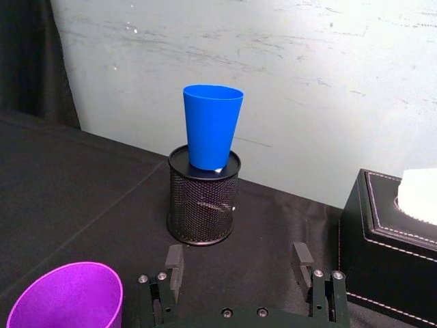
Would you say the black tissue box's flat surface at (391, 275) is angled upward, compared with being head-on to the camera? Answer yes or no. No.
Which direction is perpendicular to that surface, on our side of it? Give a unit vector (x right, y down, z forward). [-0.39, 0.45, -0.81]
